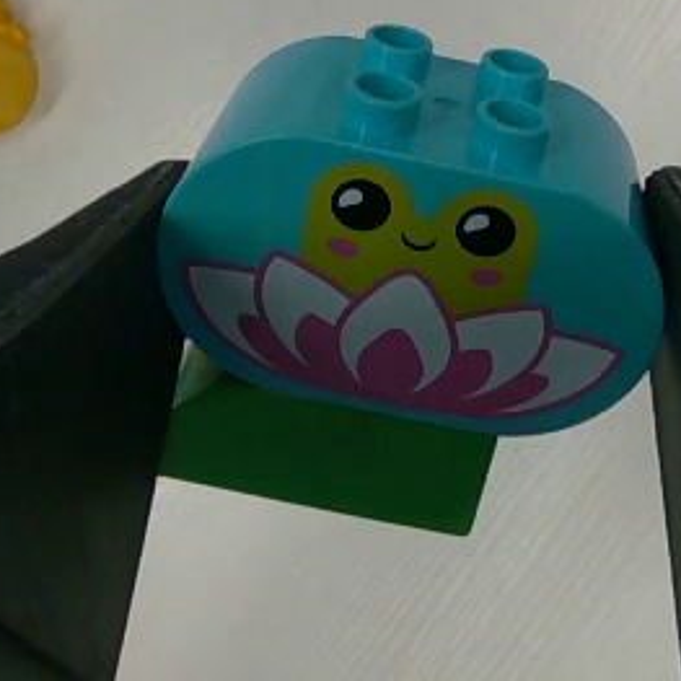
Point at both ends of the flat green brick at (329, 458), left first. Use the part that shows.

(170, 421) and (486, 495)

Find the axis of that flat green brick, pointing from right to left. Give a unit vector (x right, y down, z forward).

[-0.97, -0.24, -0.01]

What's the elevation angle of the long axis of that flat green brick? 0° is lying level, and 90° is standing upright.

12 deg.

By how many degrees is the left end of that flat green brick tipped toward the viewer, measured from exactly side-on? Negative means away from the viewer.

2

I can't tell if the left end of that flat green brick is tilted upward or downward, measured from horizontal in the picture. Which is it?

Up.

